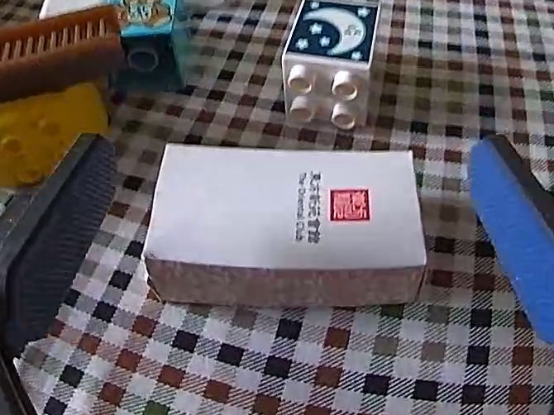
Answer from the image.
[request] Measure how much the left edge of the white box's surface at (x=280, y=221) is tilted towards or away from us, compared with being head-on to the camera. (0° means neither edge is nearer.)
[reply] away from us by 5°
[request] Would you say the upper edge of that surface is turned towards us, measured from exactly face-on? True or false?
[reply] false
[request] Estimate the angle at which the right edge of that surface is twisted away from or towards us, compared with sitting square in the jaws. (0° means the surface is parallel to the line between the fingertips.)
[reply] towards us by 3°
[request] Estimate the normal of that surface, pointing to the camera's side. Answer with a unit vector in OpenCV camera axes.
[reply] x=-0.07, y=-0.52, z=-0.85
